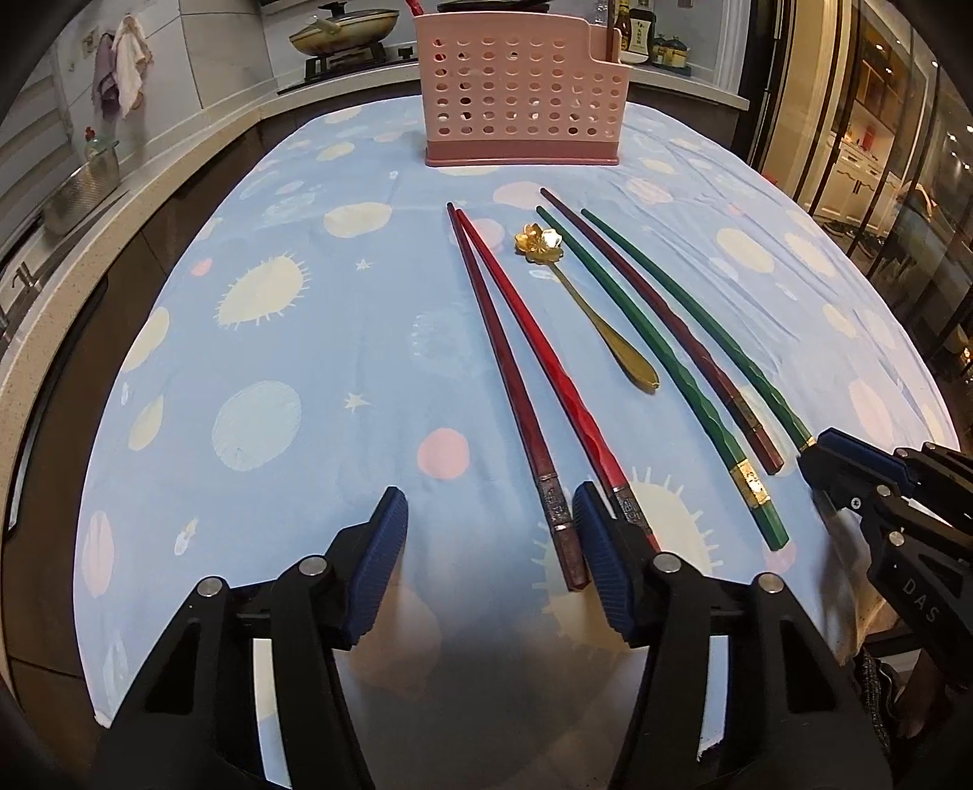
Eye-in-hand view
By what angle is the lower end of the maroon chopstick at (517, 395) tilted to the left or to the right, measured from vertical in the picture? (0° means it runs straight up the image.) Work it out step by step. Ends: lower (580, 589); upper (449, 203)
Result: Right by 19 degrees
